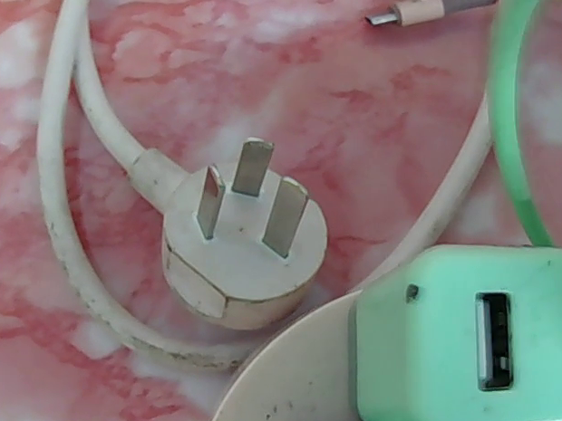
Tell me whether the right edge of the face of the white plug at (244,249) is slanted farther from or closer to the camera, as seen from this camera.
Farther from the camera
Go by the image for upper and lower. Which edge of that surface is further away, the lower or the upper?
The upper edge
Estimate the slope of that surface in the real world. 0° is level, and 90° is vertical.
19°
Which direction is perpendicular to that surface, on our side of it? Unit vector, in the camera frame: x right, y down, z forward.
(0.20, -0.48, -0.86)
